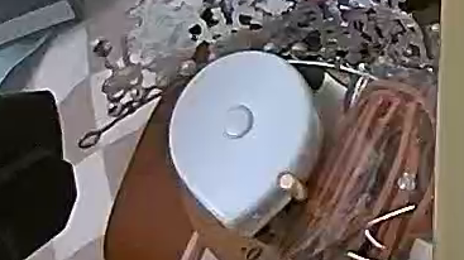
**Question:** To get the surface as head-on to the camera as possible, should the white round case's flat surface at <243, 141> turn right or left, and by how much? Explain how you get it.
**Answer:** Normal (right, down, forward): (-0.43, -0.29, -0.86)
Result: turn it 26° right

